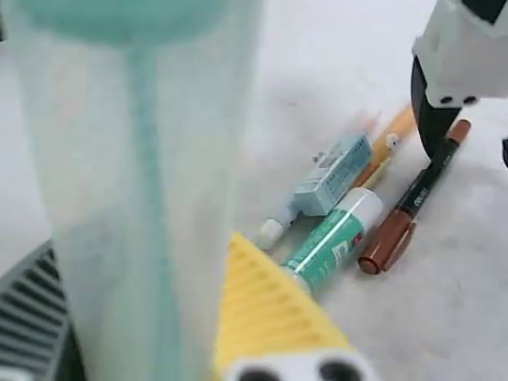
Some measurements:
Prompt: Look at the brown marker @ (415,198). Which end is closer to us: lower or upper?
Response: lower

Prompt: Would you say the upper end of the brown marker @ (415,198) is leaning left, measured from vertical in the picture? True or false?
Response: false

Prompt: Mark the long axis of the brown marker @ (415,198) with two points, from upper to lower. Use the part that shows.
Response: (465,120) and (368,274)

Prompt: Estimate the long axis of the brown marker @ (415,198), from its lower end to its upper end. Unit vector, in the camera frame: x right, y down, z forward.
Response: [0.55, -0.60, 0.57]

